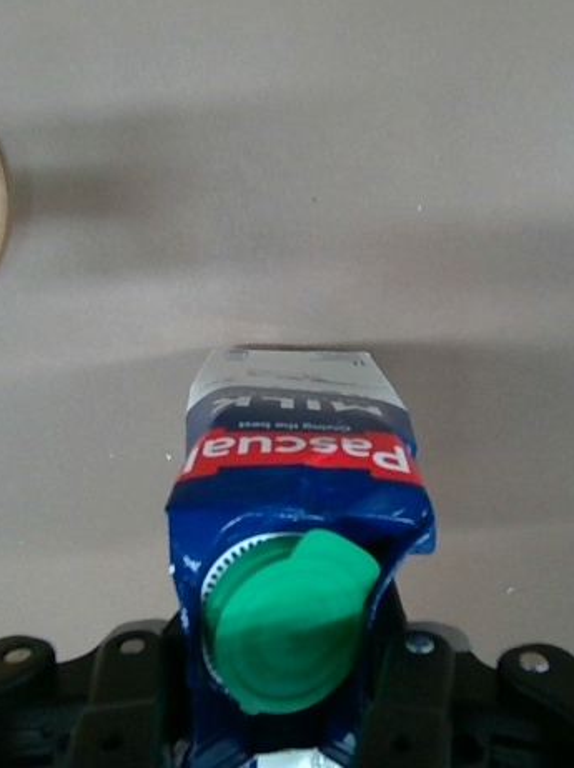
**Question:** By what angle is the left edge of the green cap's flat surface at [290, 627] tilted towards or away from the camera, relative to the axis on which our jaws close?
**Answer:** towards the camera by 11°

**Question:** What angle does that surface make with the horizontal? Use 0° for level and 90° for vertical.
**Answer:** 15°

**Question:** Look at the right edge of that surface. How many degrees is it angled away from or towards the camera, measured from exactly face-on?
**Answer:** away from the camera by 7°

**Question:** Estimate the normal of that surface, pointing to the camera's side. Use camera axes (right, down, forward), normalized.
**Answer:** (0.10, 0.06, -0.99)

